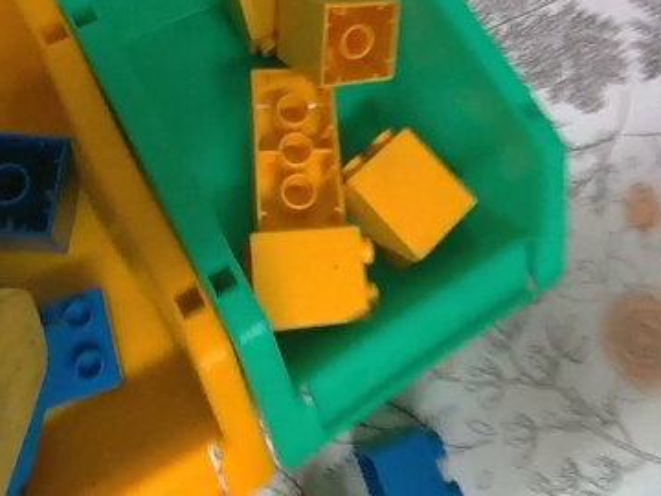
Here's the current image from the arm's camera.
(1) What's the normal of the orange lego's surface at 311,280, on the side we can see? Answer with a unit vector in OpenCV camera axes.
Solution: (0.19, -0.18, -0.96)
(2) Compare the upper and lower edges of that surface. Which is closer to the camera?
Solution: lower
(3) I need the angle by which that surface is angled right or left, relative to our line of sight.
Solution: 10 degrees right
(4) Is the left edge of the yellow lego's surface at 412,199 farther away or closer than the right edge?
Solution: closer
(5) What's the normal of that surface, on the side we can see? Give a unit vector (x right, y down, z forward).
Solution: (0.17, -0.15, -0.97)
